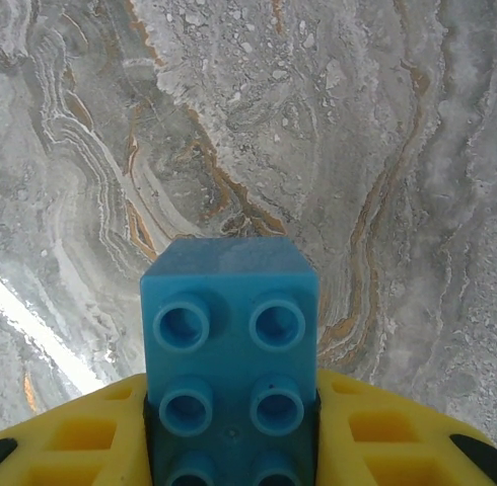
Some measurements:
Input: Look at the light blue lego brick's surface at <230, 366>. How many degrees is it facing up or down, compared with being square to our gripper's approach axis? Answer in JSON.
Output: {"direction": "up", "degrees": 19}
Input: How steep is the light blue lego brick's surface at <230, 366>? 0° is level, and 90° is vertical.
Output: 2 degrees
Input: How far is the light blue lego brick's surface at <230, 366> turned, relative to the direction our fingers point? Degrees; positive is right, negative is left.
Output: 0
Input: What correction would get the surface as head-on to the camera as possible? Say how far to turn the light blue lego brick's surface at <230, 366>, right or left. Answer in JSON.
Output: {"turn": "none", "degrees": 0}
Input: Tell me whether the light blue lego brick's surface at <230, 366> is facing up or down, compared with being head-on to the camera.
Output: down
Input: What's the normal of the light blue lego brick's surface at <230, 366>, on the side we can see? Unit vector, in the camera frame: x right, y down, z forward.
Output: [0.05, 0.12, -0.99]
